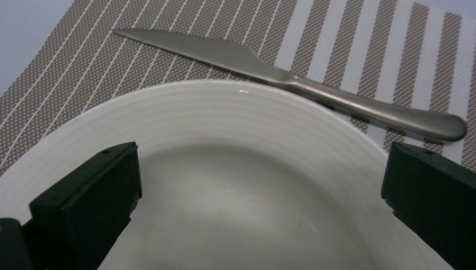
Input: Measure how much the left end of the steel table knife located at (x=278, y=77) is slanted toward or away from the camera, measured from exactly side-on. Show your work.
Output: Ends: left (x=114, y=19); right (x=460, y=143)
Axis, right to left (right, down, forward): x=-0.93, y=-0.36, z=0.10
Result: 3° away.
